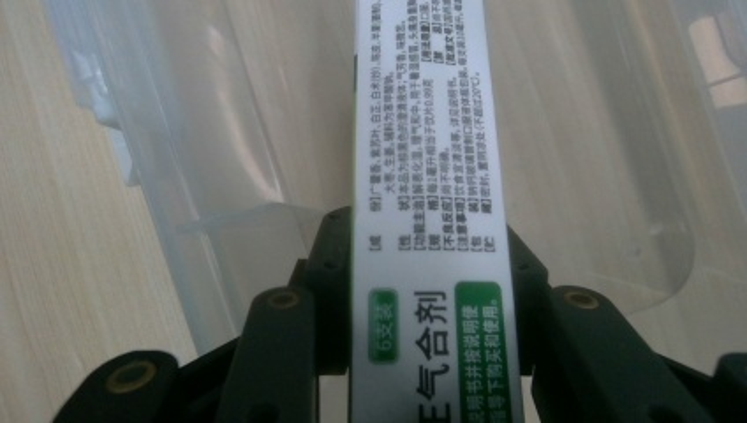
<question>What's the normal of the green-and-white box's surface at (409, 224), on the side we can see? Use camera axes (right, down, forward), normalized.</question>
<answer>(0.04, -0.27, -0.96)</answer>
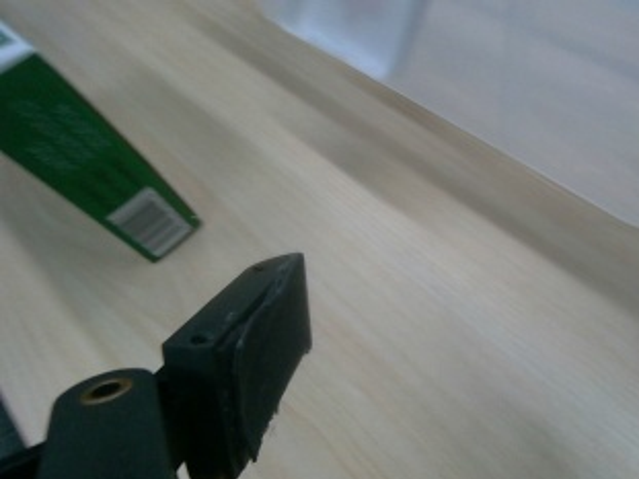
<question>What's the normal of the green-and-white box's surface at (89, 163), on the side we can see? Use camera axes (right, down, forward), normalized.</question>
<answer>(0.64, 0.47, -0.61)</answer>
